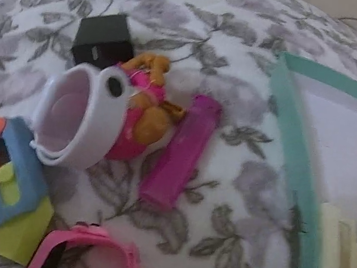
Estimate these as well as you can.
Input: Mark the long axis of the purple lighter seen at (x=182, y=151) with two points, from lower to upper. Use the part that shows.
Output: (x=152, y=205) and (x=211, y=97)
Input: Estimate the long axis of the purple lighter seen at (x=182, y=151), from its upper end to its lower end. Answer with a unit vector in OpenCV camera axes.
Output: (-0.42, 0.71, -0.57)
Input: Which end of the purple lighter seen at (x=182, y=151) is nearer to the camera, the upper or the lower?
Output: the lower end
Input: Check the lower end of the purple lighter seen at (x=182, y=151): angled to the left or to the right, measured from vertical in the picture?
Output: to the left
